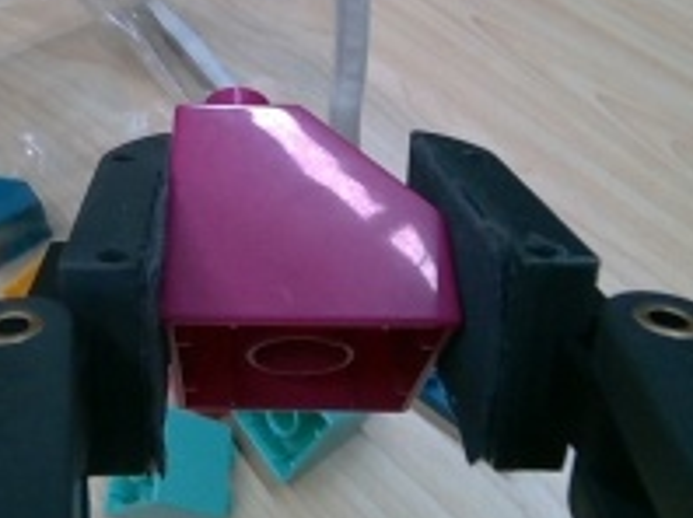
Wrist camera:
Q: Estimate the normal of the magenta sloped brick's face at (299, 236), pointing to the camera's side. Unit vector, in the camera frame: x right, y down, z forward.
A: x=0.08, y=-0.57, z=-0.82
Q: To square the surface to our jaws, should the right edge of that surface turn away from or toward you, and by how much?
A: Turn it away from me by 3 degrees.
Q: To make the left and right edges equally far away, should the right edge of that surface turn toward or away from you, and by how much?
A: Turn it toward me by 2 degrees.
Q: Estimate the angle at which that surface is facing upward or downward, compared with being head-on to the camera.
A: Up by 36 degrees.
